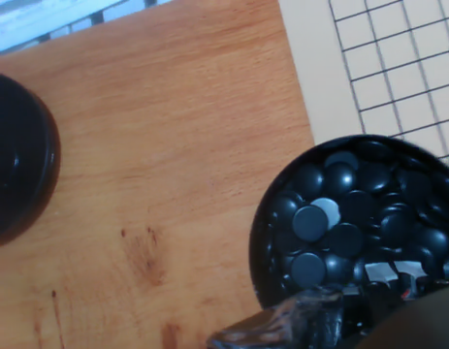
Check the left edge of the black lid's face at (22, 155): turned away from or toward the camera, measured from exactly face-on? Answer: Away from the camera
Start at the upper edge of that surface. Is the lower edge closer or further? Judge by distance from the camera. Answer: Closer
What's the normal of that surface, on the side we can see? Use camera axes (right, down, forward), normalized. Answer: [-0.30, -0.14, -0.94]
